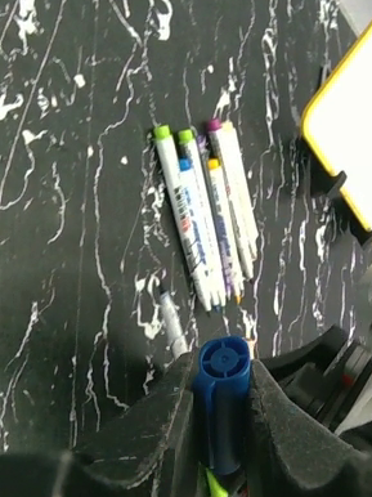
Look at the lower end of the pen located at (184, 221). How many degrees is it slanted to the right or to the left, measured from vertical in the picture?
To the right by 15°.
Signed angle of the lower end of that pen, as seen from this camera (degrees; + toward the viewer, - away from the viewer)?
-16
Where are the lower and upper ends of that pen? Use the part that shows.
(208, 311) and (159, 126)
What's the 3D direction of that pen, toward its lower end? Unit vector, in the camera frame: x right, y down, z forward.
x=0.25, y=0.92, z=0.31
